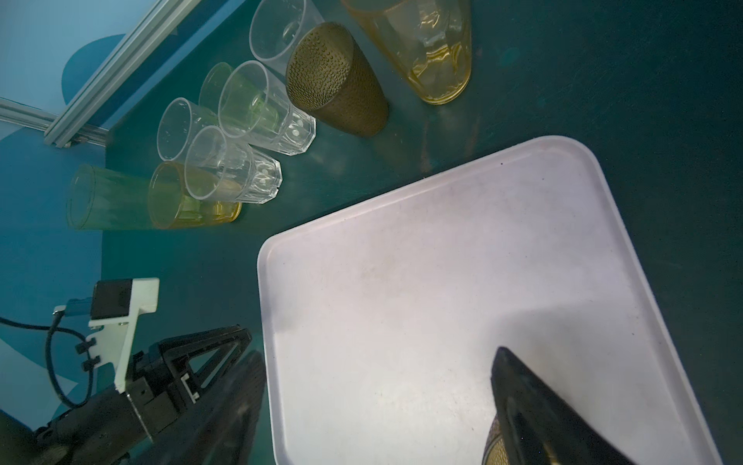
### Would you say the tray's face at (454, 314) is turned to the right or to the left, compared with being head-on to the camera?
To the left.

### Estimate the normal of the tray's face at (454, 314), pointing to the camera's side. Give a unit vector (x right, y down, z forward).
[-0.44, -0.08, -0.89]

